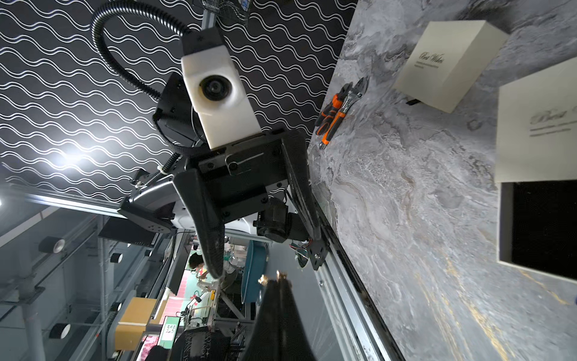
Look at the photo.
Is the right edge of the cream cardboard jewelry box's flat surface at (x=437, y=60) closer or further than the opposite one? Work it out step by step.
Normal (right, down, forward): [-0.92, -0.23, -0.31]
Result: Closer

